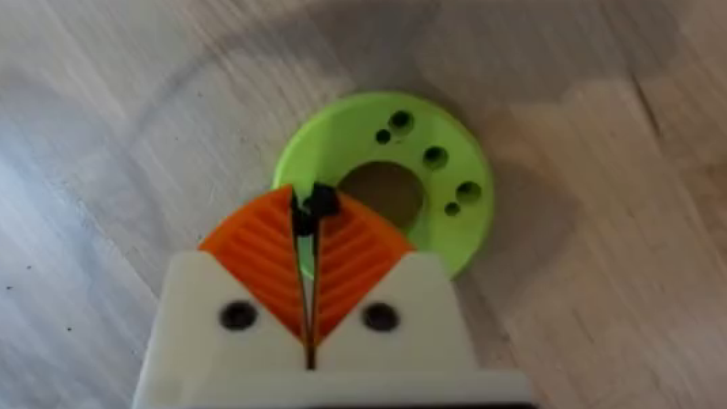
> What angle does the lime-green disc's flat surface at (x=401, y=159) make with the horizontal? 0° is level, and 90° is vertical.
4 degrees
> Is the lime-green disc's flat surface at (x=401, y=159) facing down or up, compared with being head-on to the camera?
down
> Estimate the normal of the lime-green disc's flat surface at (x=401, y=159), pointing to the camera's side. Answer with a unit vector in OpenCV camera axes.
x=0.04, y=0.33, z=-0.94
